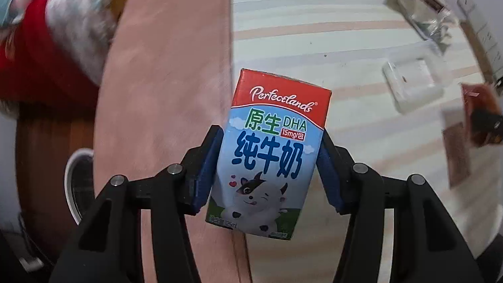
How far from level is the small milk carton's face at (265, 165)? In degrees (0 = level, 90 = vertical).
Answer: 12°.
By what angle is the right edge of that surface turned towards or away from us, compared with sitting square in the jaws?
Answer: 1° towards.
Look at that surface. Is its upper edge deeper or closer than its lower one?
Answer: Closer.
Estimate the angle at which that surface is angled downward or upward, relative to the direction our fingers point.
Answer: 28° up.
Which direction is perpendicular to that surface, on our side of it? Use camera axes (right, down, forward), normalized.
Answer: (-0.08, 0.09, -0.99)
